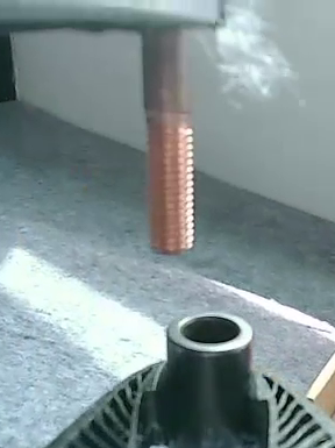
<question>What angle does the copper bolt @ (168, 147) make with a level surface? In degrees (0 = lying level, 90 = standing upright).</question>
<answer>71°.</answer>
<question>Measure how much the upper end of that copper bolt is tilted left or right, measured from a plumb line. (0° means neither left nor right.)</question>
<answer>Left by 5°.</answer>
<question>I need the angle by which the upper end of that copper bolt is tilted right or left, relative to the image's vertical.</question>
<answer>Left by 3°.</answer>
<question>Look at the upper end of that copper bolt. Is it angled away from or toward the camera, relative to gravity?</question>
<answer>Away.</answer>
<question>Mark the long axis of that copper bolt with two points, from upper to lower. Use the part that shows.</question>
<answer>(163, 29) and (173, 253)</answer>
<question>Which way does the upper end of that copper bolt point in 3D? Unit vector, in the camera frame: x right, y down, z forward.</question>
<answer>x=-0.04, y=-0.99, z=-0.15</answer>
